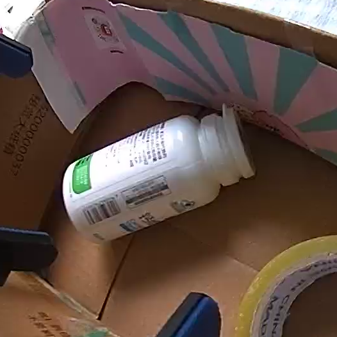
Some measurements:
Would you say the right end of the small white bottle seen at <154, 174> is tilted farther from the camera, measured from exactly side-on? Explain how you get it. Ends: right <243, 136>; left <69, 216>
Axis, left to right (right, down, forward): (0.90, -0.37, -0.24)
Result: no
